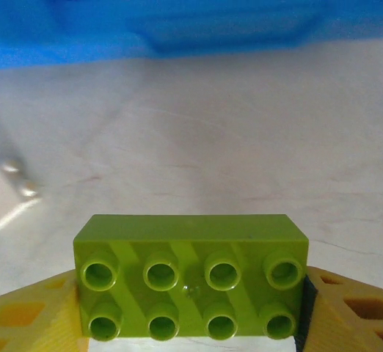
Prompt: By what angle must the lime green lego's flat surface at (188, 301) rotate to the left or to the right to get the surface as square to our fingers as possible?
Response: Turn it 2° left

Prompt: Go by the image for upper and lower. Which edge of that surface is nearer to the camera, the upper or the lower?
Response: Upper

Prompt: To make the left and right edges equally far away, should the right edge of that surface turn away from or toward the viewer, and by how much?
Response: Turn it 2° toward the viewer

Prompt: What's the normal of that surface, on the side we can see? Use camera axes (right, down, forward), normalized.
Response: (0.03, 0.18, -0.98)

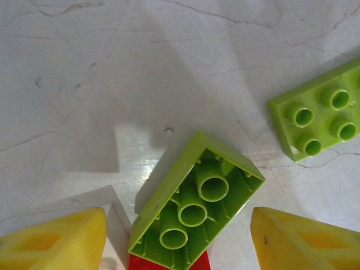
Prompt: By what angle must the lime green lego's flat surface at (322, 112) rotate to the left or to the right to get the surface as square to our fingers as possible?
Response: Turn it 1° right

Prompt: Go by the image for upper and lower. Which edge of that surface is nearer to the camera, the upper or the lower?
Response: Upper

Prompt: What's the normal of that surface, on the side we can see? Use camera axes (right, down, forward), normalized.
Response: (0.01, 0.29, -0.96)

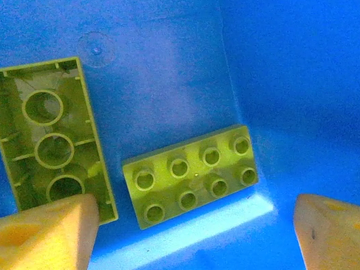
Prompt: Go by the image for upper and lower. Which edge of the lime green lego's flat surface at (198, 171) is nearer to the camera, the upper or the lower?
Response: Upper

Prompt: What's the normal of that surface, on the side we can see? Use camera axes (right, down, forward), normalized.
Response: (0.28, 0.16, -0.95)

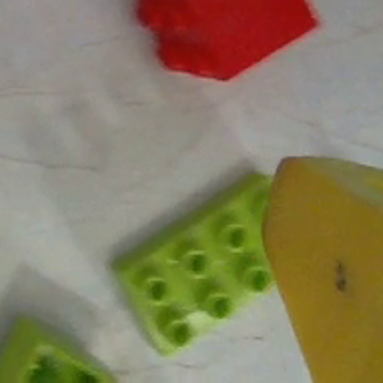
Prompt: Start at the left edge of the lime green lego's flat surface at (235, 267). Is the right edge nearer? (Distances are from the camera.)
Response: No

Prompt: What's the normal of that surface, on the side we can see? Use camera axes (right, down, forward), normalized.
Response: (0.41, 0.09, -0.91)

